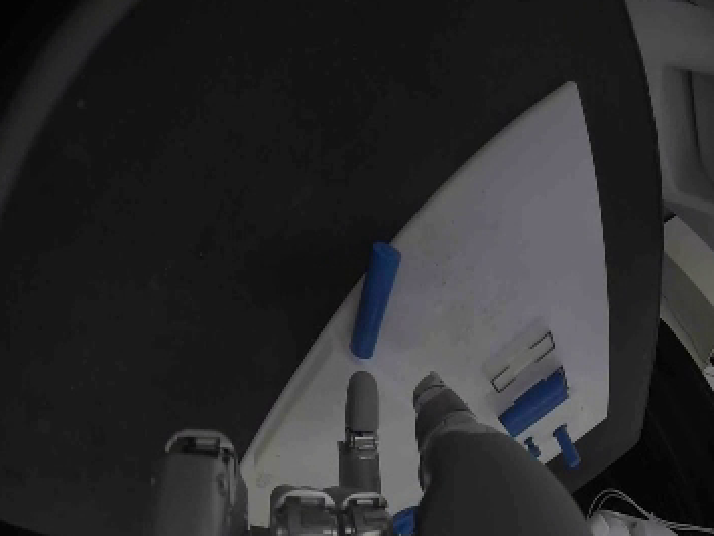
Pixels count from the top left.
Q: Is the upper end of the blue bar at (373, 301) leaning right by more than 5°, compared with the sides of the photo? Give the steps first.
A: Ends: upper (389, 243); lower (359, 358)
Result: yep
